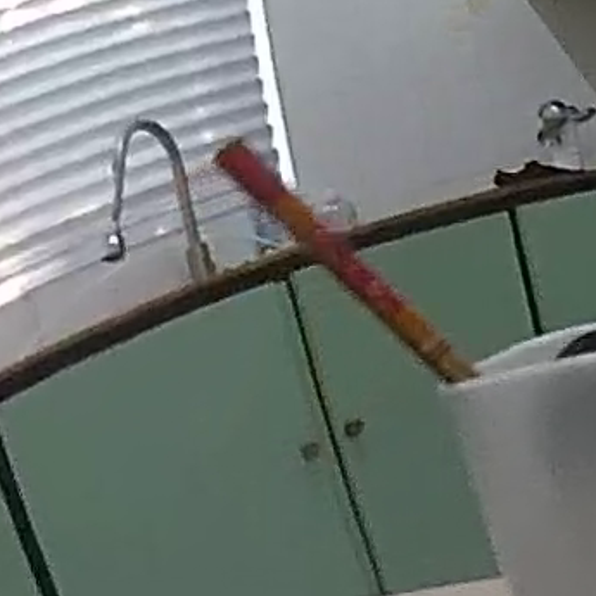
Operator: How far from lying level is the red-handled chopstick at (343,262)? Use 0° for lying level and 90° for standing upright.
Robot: 60 deg
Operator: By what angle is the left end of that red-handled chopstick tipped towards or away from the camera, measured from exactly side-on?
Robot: 5 deg towards
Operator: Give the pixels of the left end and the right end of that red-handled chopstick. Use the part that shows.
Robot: (223,146) and (465,382)
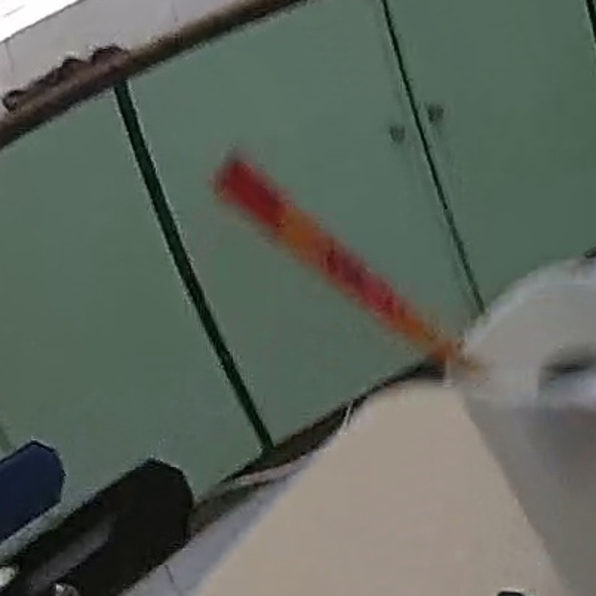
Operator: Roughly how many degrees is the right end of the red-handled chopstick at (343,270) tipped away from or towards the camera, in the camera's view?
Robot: 15 deg away
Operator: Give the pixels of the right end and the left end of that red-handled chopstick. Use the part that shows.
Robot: (472,369) and (220,167)
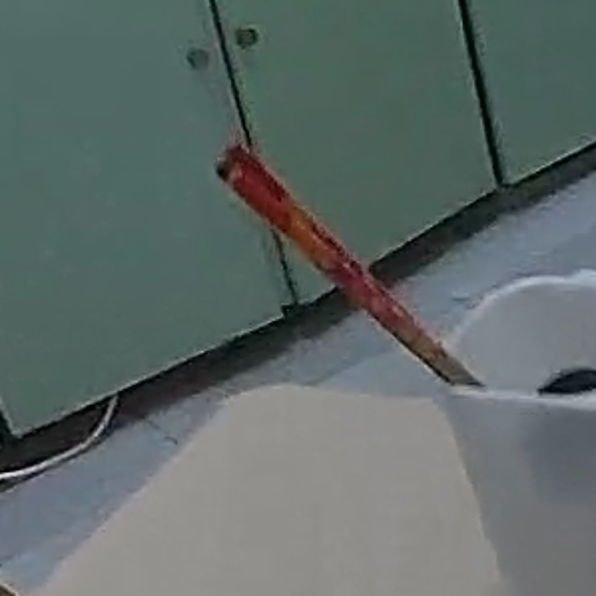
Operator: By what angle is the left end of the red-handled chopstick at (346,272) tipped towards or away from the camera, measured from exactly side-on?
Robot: 25 deg towards
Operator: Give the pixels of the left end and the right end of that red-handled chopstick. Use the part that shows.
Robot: (222,154) and (472,389)
